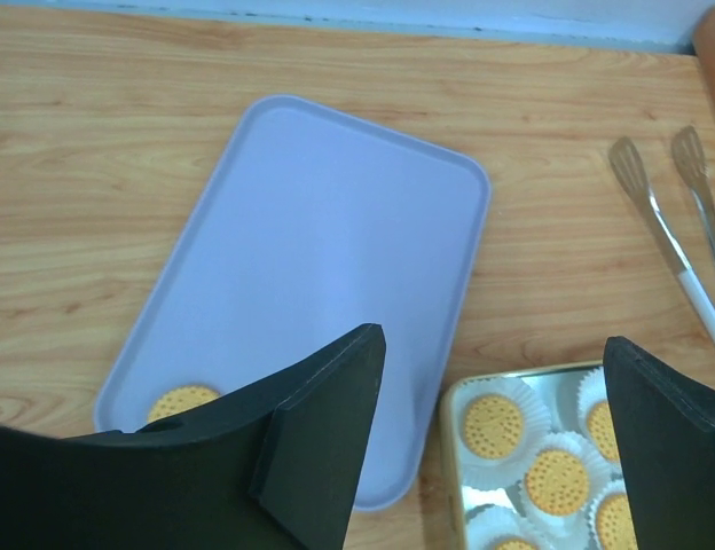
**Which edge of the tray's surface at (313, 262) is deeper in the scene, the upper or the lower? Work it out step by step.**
Normal (right, down, forward): x=-0.01, y=-0.32, z=-0.95
Result: The upper edge.

